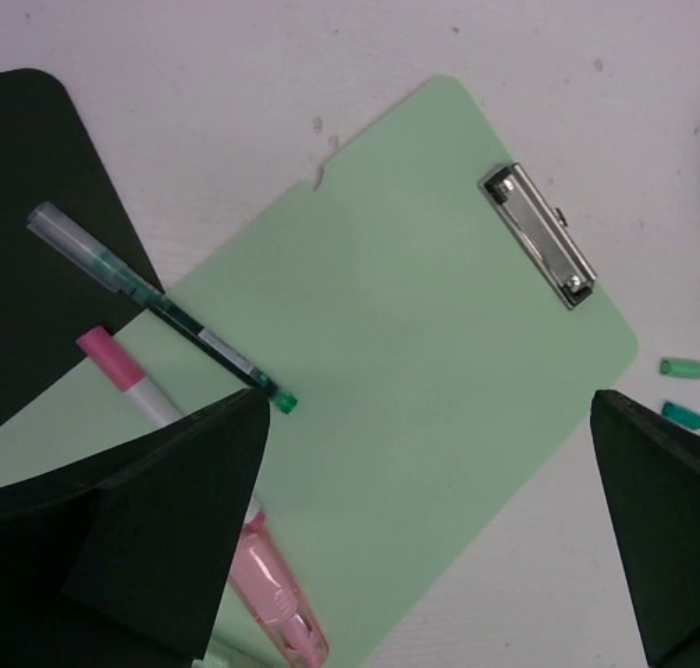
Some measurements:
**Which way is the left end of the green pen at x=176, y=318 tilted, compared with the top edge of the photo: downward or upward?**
upward

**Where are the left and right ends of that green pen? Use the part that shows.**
x=31, y=212 and x=295, y=405

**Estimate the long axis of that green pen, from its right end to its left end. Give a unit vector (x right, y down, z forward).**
x=-0.75, y=-0.62, z=-0.21

